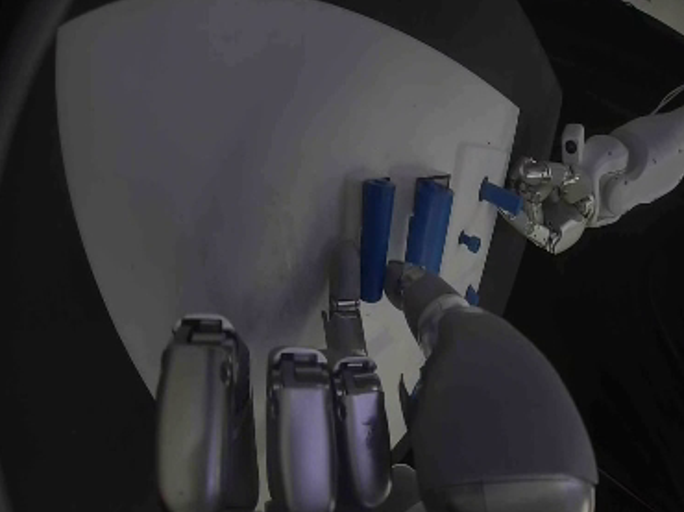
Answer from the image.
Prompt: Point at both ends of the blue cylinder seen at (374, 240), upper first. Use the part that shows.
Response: (379, 177) and (370, 302)

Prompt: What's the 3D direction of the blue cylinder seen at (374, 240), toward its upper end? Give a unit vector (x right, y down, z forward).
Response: (0.03, -0.95, -0.30)

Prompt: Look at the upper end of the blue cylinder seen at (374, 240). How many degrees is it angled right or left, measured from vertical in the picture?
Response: right by 4 degrees

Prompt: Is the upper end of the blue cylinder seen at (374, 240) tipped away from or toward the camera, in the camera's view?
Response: toward

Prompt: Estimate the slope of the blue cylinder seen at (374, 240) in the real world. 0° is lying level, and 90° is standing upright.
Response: 5 degrees

